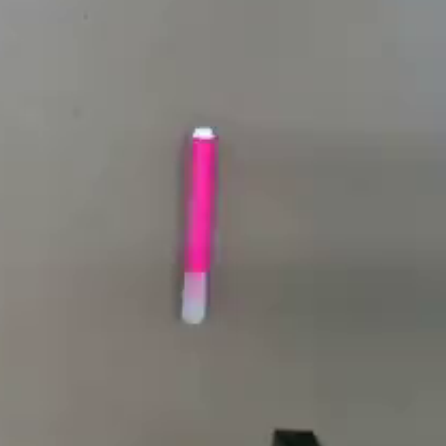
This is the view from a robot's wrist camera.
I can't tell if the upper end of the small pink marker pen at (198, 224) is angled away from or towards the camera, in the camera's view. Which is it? towards
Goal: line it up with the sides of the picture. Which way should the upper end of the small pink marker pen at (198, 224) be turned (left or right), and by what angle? turn it left by 3 deg
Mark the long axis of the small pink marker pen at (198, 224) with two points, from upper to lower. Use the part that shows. (204, 127) and (193, 323)
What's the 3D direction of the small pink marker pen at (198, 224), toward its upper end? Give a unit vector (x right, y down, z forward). (0.06, -0.98, -0.21)
